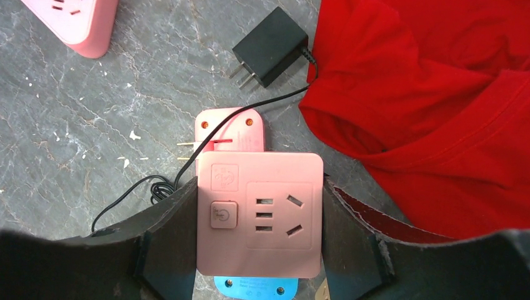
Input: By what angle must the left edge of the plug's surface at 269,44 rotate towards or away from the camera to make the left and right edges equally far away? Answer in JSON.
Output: {"turn": "towards", "degrees": 7}
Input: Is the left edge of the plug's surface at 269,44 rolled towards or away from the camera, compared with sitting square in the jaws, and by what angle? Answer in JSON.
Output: {"direction": "away", "degrees": 7}
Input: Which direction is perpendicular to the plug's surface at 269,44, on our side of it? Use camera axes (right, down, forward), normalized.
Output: (-0.12, -0.07, -0.99)
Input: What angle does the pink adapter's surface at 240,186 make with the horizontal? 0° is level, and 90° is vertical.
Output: 7°
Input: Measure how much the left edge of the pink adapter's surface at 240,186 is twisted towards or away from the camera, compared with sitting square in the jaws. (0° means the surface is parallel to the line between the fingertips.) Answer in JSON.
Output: {"direction": "away", "degrees": 1}
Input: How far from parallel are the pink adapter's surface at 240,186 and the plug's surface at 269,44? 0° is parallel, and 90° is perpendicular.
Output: 8°
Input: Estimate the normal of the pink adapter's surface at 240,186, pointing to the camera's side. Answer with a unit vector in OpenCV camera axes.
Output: (-0.01, 0.00, -1.00)
